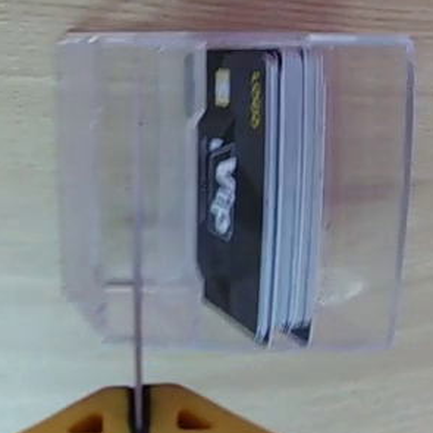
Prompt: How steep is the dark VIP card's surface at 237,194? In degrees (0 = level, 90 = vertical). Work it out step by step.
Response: Normal (right, down, forward): [-0.86, 0.11, -0.49]
Up: [0.12, 0.25, -0.96]
Result: 67 deg

